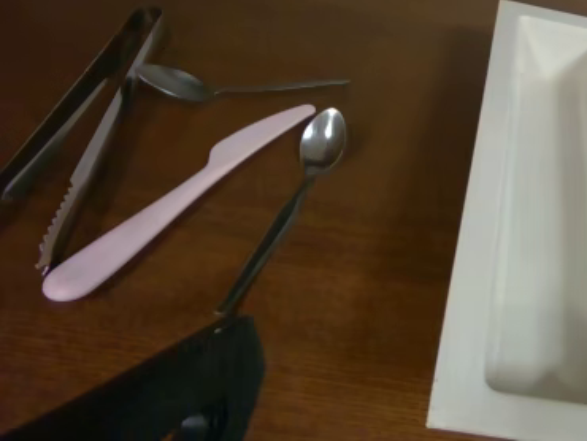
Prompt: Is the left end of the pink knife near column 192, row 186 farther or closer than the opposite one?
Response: closer

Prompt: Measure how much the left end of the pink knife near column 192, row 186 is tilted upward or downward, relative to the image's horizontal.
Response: down by 39 degrees

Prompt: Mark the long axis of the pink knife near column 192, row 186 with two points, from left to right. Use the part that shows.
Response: column 50, row 299 and column 303, row 96

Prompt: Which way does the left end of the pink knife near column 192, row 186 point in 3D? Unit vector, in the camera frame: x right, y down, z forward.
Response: (-0.56, 0.65, -0.52)

